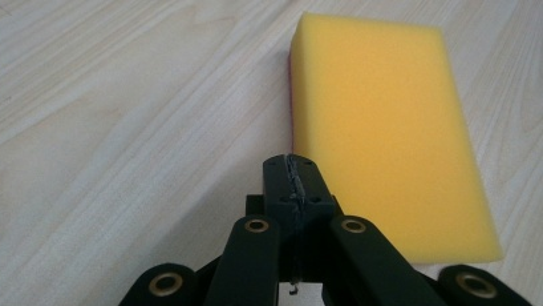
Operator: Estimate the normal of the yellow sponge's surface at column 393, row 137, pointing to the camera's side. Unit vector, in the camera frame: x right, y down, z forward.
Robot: (0.15, -0.30, -0.94)
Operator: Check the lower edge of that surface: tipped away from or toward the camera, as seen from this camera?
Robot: Toward the camera
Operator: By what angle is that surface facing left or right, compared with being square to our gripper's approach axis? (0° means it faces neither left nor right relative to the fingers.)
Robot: Right by 8 degrees
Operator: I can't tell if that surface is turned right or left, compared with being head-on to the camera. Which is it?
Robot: Right
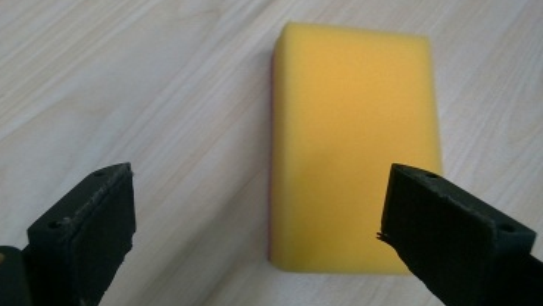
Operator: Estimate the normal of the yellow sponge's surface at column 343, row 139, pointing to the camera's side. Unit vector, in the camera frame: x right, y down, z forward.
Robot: (0.22, -0.18, -0.96)
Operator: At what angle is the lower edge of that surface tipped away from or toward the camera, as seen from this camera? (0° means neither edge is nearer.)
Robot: Toward the camera by 14 degrees
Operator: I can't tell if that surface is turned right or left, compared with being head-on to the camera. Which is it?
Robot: Right
